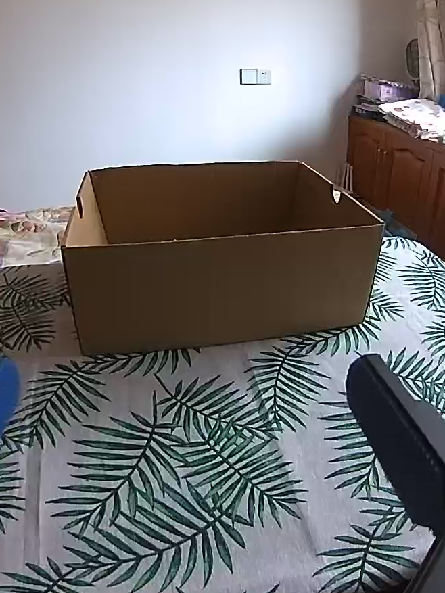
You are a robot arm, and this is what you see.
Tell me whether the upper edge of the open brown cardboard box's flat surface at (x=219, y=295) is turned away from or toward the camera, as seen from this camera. Toward.
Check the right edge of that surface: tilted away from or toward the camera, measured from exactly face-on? Away.
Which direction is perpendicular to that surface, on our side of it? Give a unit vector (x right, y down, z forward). (0.21, 0.58, -0.79)
